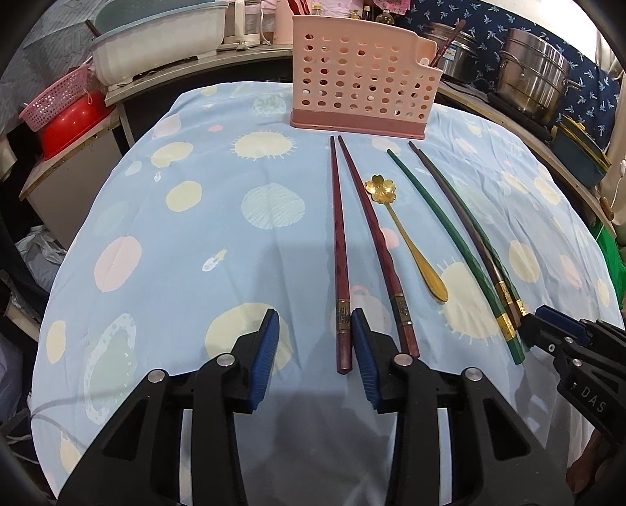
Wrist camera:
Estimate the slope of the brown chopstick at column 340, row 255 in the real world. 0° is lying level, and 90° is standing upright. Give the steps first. Ends: upper column 331, row 136; lower column 344, row 374
Axis, lower to upper (right, down, forward): (0.03, -0.79, 0.61)
Up: (0.06, -0.59, -0.81)
Result: 1°
